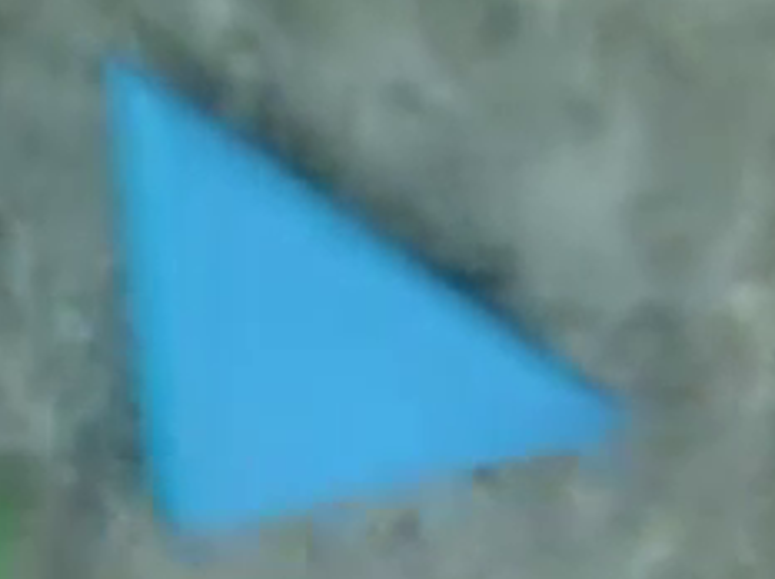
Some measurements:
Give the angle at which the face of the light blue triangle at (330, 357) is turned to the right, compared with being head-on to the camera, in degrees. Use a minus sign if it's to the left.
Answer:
25
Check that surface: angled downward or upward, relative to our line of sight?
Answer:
Down.
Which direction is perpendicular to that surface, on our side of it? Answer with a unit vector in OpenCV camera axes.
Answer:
(0.42, 0.34, -0.84)
